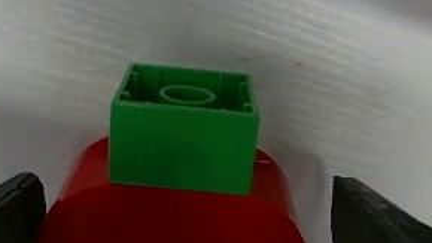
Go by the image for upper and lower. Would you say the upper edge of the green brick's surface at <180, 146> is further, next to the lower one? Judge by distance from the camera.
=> no
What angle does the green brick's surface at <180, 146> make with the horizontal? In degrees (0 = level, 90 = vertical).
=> 1 degree
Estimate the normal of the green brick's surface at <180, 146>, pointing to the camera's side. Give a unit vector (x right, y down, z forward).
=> x=0.02, y=0.35, z=-0.94
